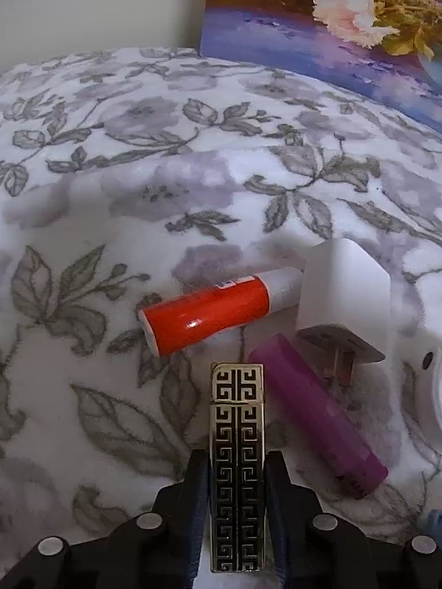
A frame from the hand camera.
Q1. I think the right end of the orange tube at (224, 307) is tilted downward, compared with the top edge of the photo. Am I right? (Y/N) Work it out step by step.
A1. Ends: right (303, 279); left (145, 338)
Result: N

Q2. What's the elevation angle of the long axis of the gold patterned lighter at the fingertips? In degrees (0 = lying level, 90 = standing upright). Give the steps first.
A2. Ends: upper (237, 363); lower (235, 572)
Axis, lower to upper (right, down, forward): x=0.02, y=-0.90, z=0.44
Up: x=0.05, y=-0.48, z=-0.88
Result: 2°

